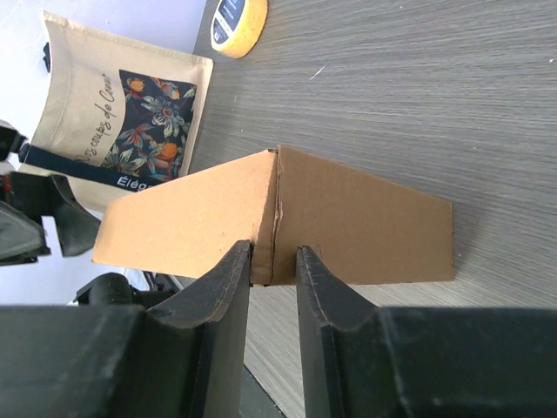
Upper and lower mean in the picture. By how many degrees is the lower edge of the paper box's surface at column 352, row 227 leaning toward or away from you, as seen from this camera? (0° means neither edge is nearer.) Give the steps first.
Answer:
Normal (right, down, forward): (0.65, -0.06, -0.76)
Result: 2 deg toward.
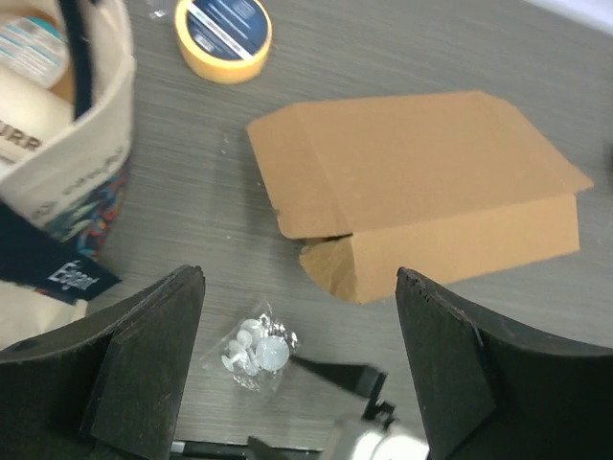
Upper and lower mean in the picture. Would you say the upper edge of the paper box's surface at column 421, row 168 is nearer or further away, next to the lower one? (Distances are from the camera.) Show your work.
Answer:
Normal (right, down, forward): (0.16, -0.58, -0.80)
Result: Further away.
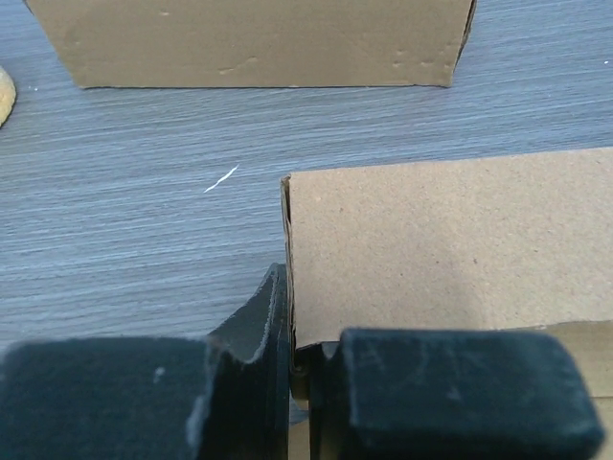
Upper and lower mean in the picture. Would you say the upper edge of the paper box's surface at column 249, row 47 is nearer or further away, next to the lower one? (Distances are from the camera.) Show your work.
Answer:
Normal (right, down, forward): (-0.09, 0.84, -0.54)
Result: Nearer.
